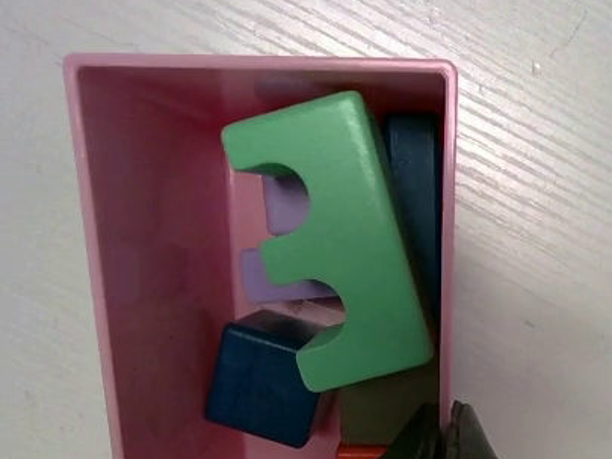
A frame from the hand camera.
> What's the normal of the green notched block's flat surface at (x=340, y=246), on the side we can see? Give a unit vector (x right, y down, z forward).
(-0.28, 0.07, -0.96)
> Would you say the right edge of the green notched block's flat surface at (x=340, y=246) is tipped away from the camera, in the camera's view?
No.
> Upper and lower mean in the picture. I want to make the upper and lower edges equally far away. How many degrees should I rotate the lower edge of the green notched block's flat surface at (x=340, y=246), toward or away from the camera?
Turn it 6° toward the camera.
